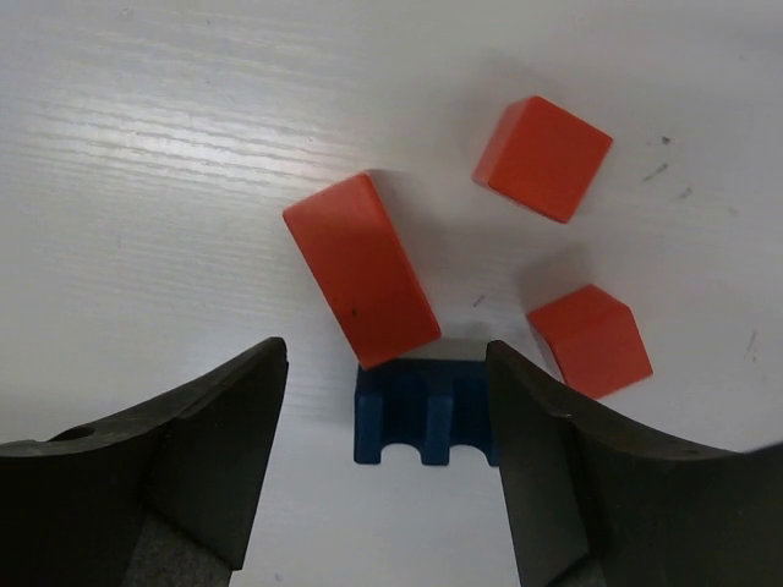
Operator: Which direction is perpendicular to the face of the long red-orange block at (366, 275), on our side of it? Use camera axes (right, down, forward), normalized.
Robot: (0.00, 0.27, -0.96)
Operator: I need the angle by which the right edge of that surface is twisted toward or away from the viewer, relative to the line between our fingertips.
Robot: 2 degrees away
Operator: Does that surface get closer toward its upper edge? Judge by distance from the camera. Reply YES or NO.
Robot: YES
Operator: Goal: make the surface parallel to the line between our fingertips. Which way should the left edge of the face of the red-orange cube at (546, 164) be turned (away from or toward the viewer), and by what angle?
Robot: Turn it 1 degree away from the viewer
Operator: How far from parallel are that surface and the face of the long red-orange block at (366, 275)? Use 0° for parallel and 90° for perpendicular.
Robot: 1 degree
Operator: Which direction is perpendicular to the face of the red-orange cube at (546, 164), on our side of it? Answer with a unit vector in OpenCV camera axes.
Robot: (-0.01, 0.27, -0.96)
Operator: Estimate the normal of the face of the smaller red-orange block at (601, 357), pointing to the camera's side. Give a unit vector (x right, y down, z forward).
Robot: (0.01, 0.25, -0.97)
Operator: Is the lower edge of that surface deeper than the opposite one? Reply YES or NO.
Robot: YES
